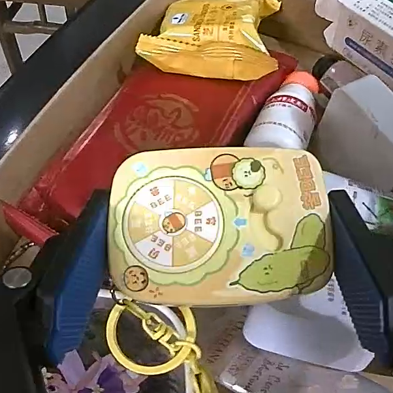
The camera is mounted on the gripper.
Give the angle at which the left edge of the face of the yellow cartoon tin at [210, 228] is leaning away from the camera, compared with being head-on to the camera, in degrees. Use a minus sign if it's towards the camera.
-2

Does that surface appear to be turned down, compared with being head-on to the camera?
No.

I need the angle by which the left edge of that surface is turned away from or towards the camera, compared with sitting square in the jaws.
Towards by 2 degrees.

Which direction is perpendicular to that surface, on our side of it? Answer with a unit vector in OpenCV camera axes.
(0.00, -0.30, -0.95)

